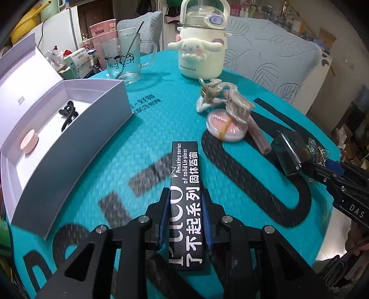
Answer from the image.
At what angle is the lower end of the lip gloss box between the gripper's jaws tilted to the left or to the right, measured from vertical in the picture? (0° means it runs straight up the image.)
0°
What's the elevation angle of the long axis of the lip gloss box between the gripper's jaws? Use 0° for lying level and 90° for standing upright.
1°
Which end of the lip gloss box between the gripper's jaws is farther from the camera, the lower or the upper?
the upper end
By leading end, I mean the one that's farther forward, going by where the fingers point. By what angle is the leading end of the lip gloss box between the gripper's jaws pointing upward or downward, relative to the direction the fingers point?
upward by 40°
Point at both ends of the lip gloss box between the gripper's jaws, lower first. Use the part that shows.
(185, 270) and (185, 141)
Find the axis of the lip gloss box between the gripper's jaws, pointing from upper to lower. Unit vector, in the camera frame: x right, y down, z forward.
x=0.00, y=0.79, z=-0.61
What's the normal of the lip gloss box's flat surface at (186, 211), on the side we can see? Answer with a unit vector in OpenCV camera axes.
x=-0.02, y=-0.61, z=-0.79
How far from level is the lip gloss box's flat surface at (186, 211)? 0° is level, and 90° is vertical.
2°
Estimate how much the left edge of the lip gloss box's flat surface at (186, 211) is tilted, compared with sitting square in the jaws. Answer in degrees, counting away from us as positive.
2
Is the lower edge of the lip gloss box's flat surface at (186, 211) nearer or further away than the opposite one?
nearer
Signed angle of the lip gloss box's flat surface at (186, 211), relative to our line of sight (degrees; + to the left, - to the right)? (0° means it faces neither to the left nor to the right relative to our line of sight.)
0
